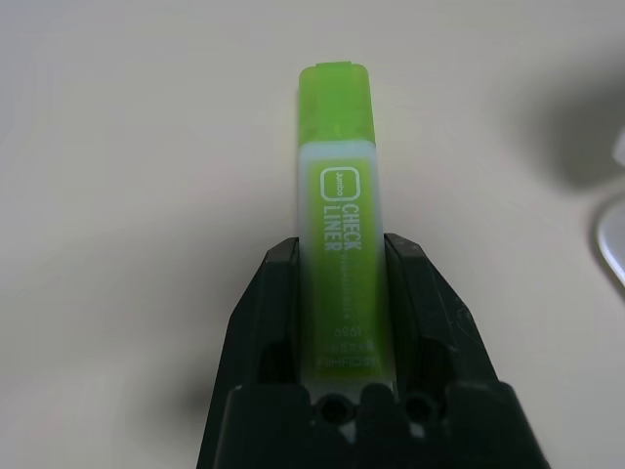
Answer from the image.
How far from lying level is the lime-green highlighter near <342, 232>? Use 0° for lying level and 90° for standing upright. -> 3 degrees
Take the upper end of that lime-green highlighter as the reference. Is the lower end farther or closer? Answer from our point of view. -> Closer
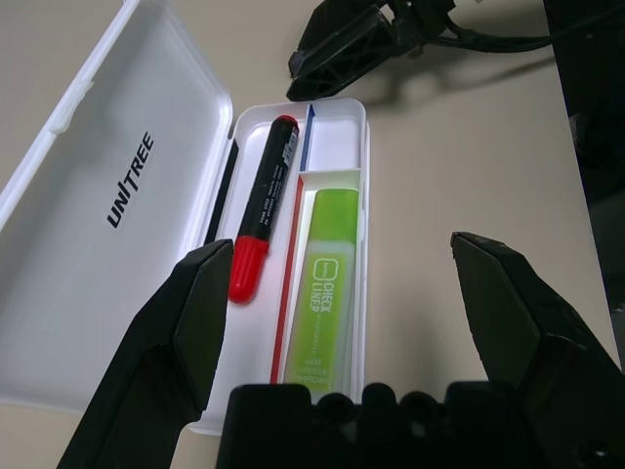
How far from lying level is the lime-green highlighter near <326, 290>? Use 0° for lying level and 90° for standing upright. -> 1 degree
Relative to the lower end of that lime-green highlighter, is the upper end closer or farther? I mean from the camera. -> Farther
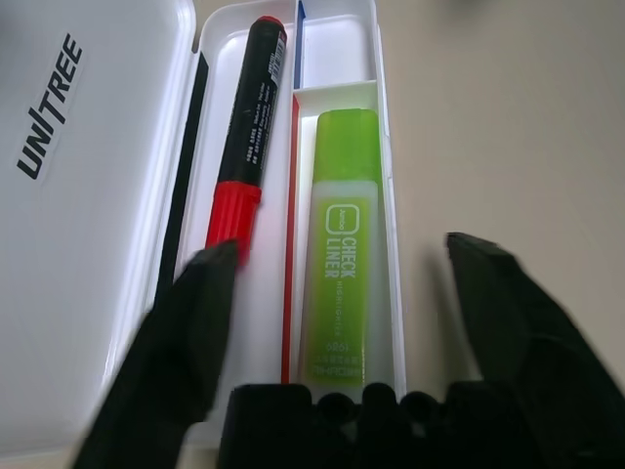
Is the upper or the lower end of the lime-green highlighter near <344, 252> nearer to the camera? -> Lower
